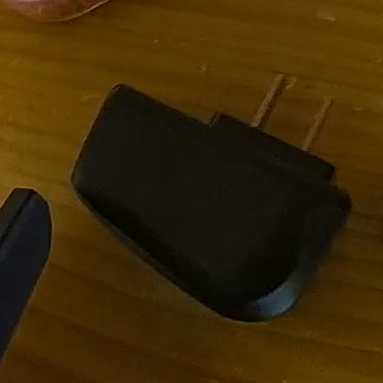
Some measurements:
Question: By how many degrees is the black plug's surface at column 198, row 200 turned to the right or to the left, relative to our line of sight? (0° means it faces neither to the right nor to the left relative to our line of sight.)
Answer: left by 17°

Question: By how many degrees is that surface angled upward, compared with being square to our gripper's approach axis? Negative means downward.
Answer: 40

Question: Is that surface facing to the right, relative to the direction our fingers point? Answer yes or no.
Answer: no

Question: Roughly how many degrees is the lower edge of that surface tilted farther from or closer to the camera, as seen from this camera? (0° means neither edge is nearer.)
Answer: closer by 10°

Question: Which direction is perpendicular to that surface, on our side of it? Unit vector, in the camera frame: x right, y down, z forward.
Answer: x=-0.29, y=-0.18, z=-0.94

